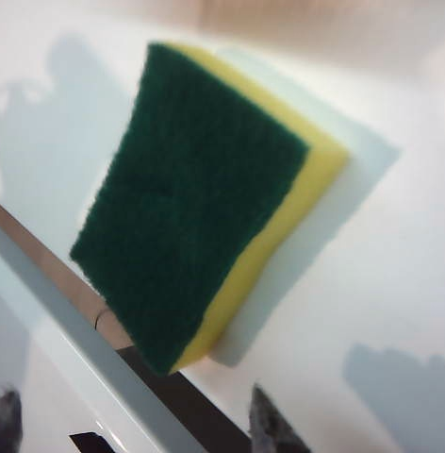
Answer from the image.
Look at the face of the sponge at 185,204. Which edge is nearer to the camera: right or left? Right.
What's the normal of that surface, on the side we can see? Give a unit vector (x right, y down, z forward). x=-0.60, y=0.11, z=-0.79
